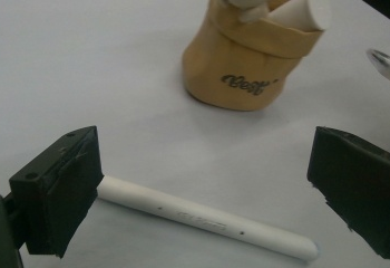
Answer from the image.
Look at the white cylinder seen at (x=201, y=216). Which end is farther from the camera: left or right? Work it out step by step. Ends: left (x=99, y=184); right (x=318, y=253)
Axis, right to left (right, down, forward): x=-0.94, y=-0.31, z=-0.11
Result: Right
